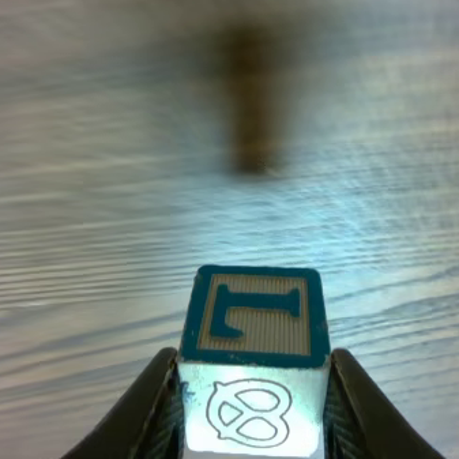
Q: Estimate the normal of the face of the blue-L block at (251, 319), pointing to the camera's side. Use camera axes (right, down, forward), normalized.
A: (0.00, -0.81, -0.59)
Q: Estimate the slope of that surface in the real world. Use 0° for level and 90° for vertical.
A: 87°
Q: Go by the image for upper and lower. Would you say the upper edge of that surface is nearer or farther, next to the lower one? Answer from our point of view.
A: farther
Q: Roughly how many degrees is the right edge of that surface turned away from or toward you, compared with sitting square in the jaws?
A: away from me by 1°
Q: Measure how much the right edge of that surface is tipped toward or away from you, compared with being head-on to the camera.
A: away from me by 2°
